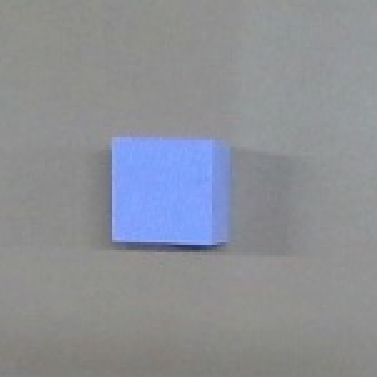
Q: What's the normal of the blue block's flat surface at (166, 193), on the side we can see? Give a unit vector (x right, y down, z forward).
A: x=-0.23, y=-0.01, z=-0.97
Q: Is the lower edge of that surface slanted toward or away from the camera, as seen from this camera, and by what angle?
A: 0 degrees.
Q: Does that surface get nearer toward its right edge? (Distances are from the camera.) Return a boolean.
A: True
